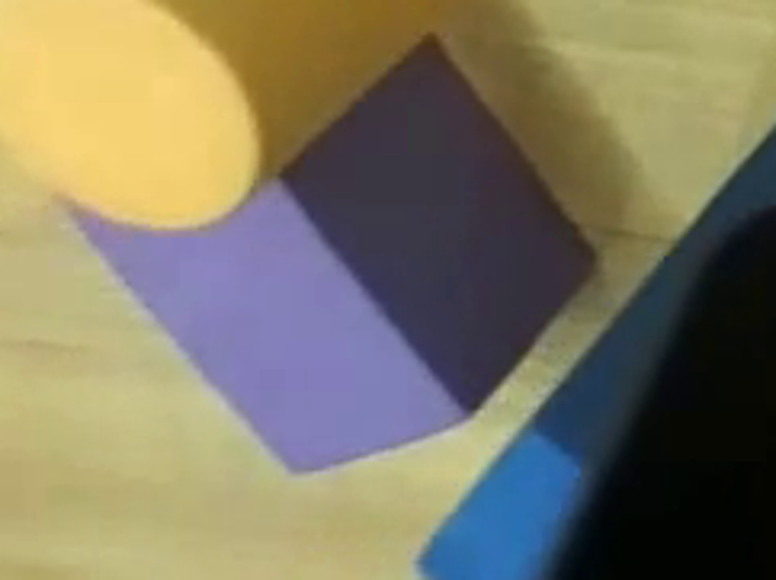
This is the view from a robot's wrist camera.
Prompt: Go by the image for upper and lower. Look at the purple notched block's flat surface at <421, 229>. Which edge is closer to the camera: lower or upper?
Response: Lower.

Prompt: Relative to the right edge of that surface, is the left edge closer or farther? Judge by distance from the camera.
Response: Closer.

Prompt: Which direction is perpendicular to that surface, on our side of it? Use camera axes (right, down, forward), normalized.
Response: x=0.64, y=-0.20, z=-0.74

